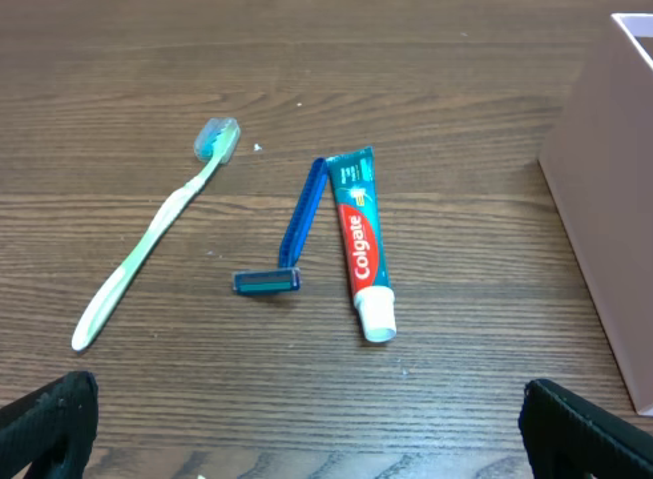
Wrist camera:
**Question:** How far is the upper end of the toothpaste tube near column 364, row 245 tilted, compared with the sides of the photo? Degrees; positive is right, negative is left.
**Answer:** -9

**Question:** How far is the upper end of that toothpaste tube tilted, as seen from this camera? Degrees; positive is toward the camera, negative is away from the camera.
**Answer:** -40

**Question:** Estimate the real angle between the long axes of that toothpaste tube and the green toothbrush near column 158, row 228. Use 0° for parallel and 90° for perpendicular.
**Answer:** 24°

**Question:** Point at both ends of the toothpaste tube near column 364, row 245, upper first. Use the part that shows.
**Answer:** column 349, row 150 and column 380, row 342

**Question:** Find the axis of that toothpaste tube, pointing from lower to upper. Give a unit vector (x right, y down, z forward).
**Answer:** (-0.07, -0.77, 0.63)

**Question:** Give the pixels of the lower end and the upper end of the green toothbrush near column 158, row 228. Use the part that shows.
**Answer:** column 70, row 347 and column 238, row 121

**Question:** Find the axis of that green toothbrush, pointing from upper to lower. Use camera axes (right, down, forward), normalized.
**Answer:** (-0.34, 0.75, -0.57)

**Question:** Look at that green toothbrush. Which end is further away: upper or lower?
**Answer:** upper

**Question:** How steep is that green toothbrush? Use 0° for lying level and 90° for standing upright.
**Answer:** 2°

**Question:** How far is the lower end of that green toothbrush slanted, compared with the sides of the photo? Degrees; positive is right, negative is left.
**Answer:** -36

